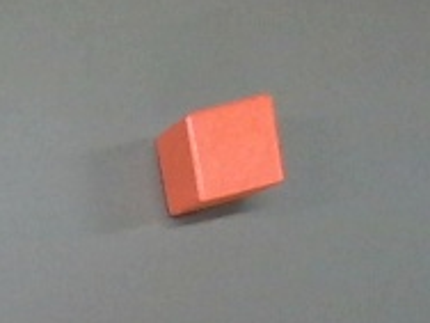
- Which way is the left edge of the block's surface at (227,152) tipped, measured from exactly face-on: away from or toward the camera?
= Toward the camera
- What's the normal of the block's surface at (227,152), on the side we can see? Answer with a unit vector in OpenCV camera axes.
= (0.35, -0.13, -0.93)
